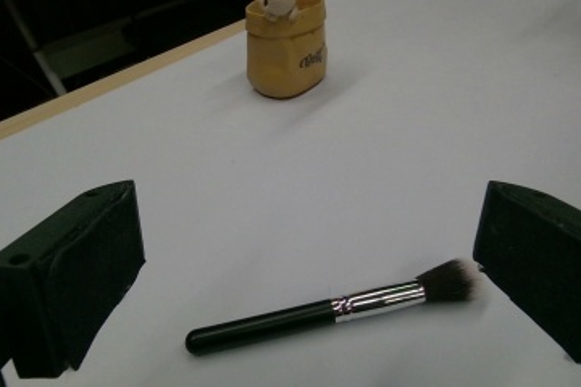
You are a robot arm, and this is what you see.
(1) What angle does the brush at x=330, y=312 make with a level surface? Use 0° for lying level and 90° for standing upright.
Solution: 0 degrees
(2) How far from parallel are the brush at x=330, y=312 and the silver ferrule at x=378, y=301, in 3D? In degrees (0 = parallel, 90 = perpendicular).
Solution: 1 degree
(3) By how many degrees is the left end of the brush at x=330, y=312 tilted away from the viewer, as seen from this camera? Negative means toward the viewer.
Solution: -8
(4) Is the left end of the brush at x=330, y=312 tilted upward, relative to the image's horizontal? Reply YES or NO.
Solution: NO
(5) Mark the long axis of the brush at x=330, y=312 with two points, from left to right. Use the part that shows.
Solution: x=186, y=346 and x=479, y=276
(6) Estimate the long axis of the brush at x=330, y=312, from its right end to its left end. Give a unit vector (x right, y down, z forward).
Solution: [-0.97, 0.21, -0.08]
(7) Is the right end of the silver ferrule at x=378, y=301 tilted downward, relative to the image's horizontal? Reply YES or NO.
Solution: NO
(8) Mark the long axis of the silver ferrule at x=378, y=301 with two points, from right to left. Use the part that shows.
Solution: x=424, y=290 and x=333, y=311
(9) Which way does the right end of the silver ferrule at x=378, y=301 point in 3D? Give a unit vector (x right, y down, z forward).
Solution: [0.98, -0.20, 0.06]
